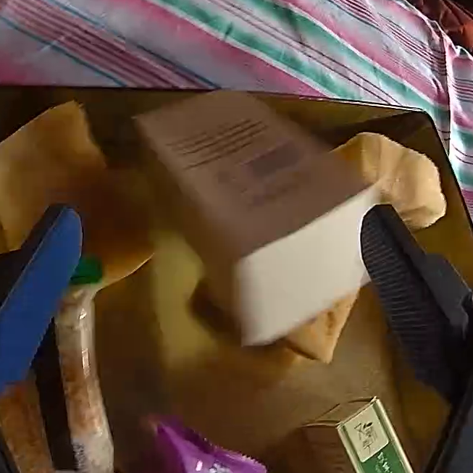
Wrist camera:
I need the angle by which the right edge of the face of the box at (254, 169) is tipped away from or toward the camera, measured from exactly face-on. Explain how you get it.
Normal (right, down, forward): (0.03, -0.55, -0.83)
Result: 4 deg away
